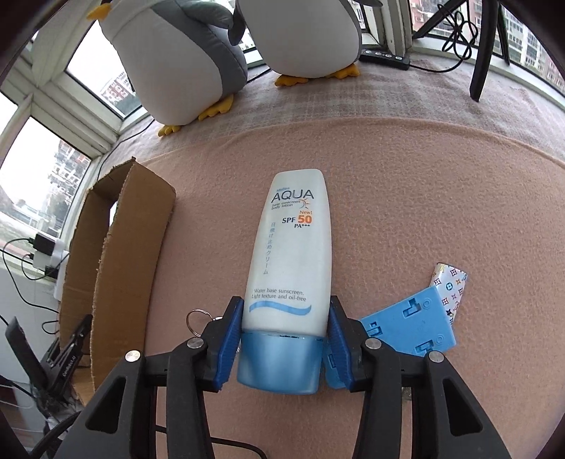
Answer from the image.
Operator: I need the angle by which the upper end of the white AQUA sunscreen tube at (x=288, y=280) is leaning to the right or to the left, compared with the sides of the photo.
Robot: Right by 7 degrees.
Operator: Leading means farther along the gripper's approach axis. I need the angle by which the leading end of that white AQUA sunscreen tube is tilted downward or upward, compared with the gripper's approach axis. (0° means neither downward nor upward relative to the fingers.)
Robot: Up by 49 degrees.
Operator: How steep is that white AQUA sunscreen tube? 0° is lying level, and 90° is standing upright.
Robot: 9 degrees.
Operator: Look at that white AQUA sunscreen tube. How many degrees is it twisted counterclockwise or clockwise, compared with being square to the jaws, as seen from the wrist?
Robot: CW by 9 degrees.
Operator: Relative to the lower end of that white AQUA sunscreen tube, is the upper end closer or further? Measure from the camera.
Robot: Further.
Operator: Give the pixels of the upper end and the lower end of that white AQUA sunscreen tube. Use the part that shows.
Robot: (x=301, y=167) and (x=274, y=392)
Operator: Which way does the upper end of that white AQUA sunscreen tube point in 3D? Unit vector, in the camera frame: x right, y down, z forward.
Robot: (0.12, -0.86, 0.50)
